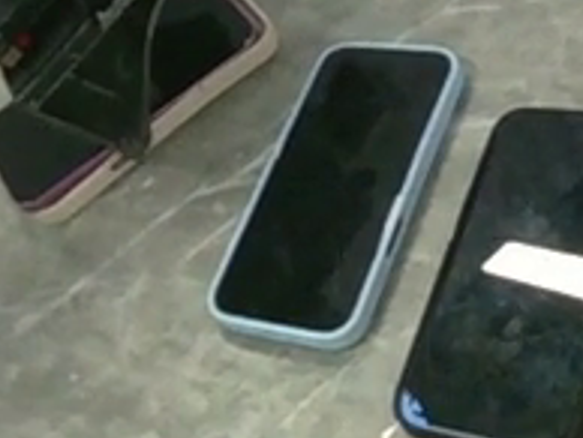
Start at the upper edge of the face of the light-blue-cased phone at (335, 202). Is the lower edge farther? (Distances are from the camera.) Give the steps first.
Normal (right, down, forward): [-0.41, -0.52, -0.75]
Result: Nope
